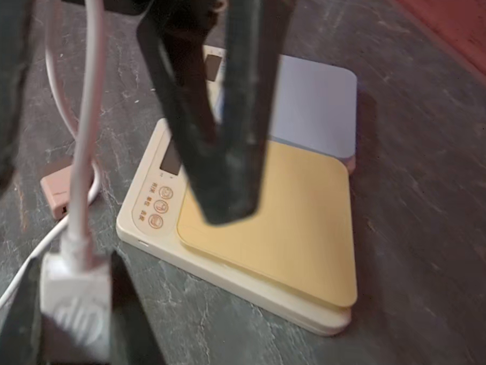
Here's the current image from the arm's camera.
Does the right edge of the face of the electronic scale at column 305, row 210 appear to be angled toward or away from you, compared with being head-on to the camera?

away from me

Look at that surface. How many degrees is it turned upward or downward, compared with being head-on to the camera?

34° upward

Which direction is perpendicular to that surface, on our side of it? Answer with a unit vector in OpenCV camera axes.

[0.22, -0.57, -0.79]

